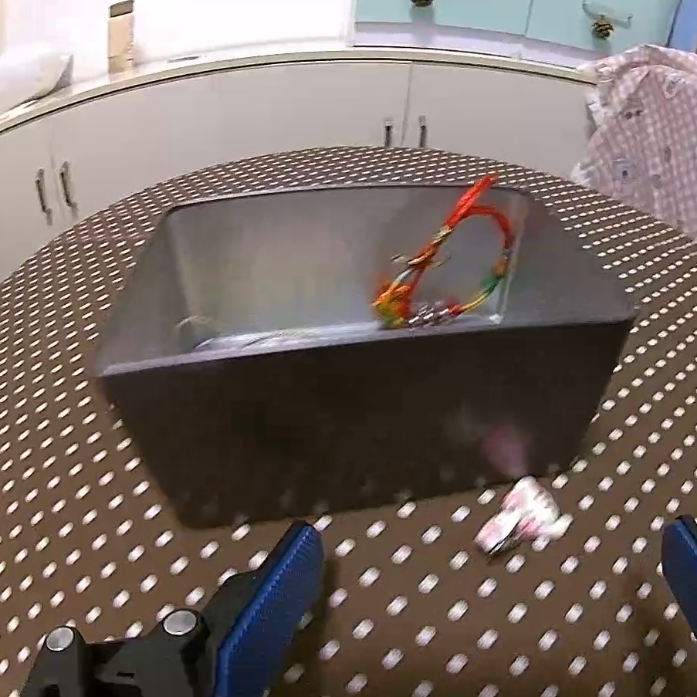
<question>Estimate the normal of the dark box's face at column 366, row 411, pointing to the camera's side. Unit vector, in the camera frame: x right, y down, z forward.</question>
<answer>[0.11, 0.63, -0.77]</answer>
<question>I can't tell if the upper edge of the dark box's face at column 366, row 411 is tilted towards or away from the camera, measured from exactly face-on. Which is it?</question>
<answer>Towards the camera.</answer>
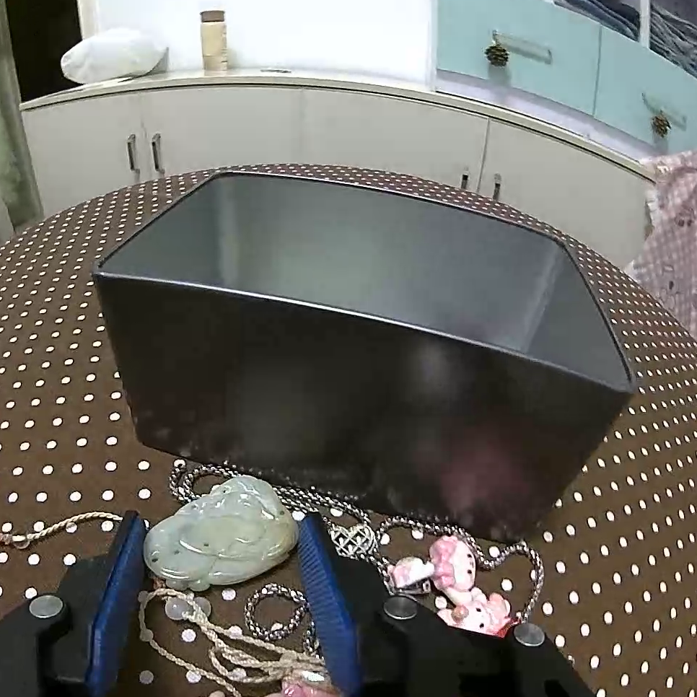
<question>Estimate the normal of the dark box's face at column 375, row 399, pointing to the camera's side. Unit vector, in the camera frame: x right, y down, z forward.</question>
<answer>[-0.17, 0.58, -0.79]</answer>
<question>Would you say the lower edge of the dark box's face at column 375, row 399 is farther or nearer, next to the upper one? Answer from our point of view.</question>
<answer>Farther.</answer>
